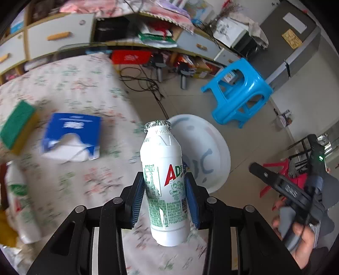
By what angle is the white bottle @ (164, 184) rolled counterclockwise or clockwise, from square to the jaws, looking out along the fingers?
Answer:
7° CCW
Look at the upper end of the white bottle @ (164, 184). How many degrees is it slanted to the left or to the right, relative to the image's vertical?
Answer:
7° left
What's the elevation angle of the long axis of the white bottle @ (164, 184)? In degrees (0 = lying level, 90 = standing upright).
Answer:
13°
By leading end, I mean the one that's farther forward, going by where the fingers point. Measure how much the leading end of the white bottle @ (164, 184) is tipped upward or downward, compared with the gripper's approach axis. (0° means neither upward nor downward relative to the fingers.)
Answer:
65° up
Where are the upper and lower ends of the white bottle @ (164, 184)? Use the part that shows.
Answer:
(158, 120) and (172, 246)
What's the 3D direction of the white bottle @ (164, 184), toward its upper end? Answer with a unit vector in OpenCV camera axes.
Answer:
x=-0.12, y=-0.97, z=0.21
